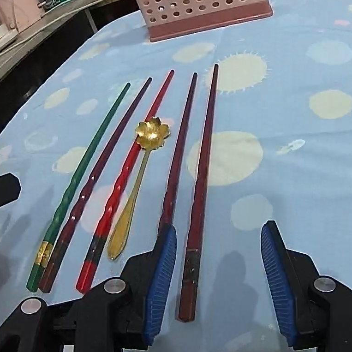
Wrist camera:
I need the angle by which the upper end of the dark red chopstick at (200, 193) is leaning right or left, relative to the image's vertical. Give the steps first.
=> Ends: upper (216, 64); lower (186, 321)
Result: 7 degrees right
